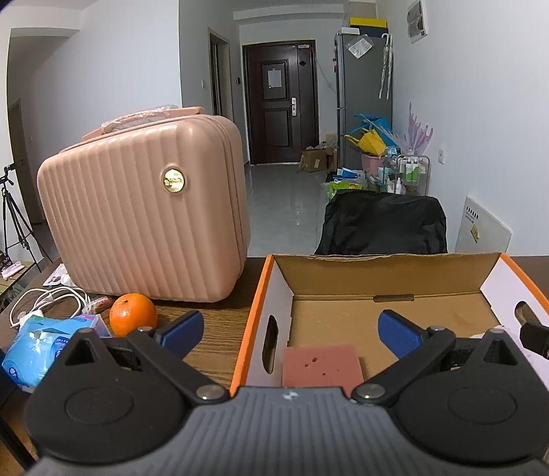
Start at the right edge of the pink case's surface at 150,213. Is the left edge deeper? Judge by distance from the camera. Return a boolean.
True
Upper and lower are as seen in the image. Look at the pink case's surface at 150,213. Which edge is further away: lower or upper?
The lower edge.
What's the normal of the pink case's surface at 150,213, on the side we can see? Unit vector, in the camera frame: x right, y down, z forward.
[-0.09, 0.46, -0.88]
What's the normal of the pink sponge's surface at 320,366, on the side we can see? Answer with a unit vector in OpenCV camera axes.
[-0.07, -0.89, -0.45]
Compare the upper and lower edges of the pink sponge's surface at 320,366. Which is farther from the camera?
The upper edge.
